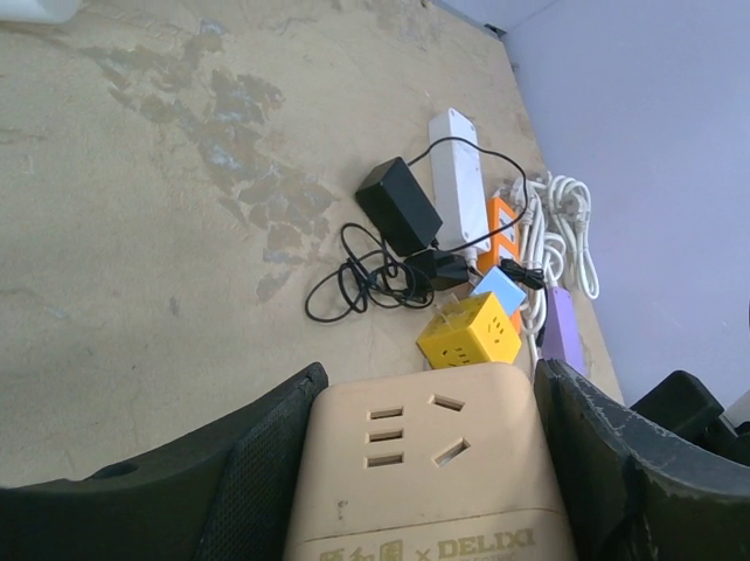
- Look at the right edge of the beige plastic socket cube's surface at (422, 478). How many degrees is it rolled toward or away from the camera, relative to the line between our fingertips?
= 5° toward the camera
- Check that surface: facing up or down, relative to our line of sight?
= Up
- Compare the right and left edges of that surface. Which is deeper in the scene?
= The left edge
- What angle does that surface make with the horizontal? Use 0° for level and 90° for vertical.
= 61°
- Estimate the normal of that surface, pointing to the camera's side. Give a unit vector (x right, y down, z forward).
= [-0.18, -0.80, -0.57]
